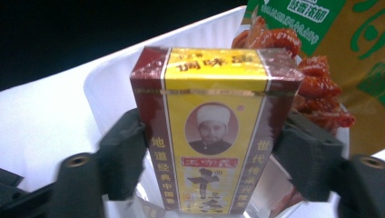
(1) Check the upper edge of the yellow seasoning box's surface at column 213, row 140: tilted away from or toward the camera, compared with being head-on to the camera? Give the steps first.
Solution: Normal (right, down, forward): [-0.05, 0.65, -0.76]
Result: toward the camera
